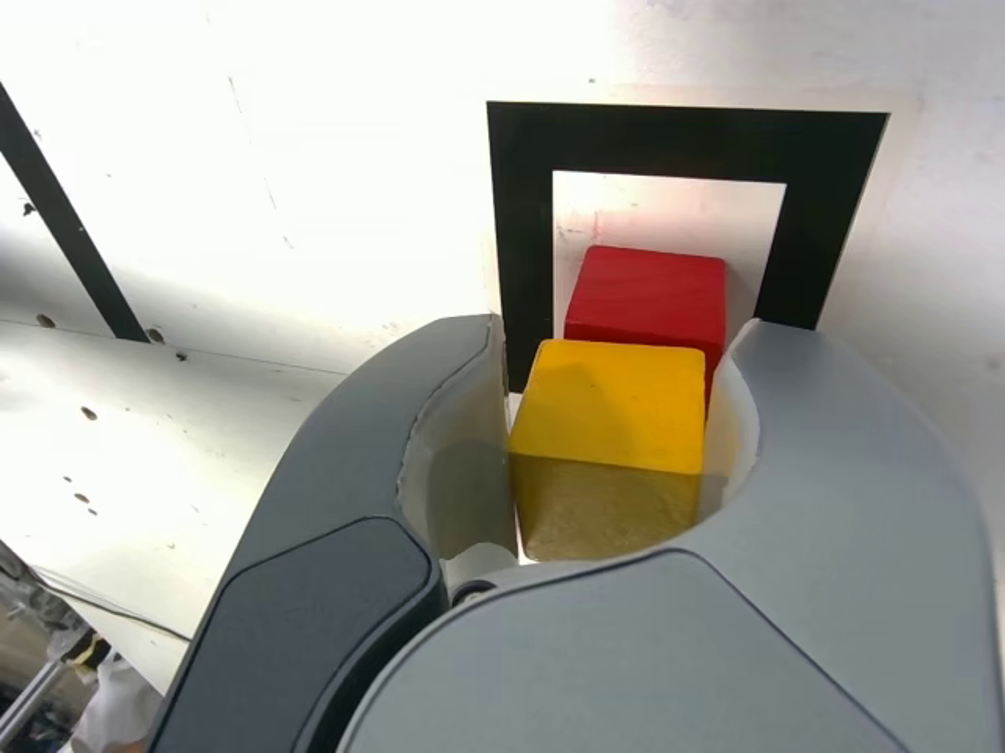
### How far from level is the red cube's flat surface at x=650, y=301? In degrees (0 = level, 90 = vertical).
89 degrees

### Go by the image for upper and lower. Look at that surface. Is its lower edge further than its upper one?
No

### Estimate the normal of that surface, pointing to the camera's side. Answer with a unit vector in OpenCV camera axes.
[-0.05, -0.74, -0.68]

